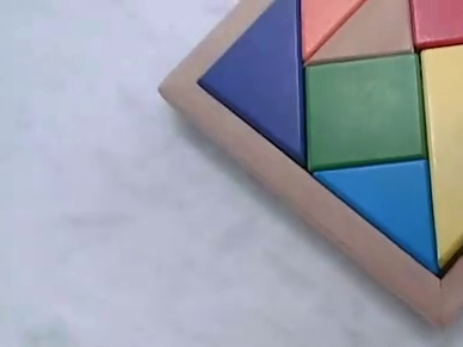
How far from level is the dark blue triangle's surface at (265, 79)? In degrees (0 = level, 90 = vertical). 2°.
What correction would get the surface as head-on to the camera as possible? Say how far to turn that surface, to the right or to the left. Turn it 23° right.
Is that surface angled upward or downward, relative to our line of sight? Up.
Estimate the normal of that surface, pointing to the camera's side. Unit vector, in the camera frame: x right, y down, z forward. x=-0.39, y=-0.37, z=-0.84
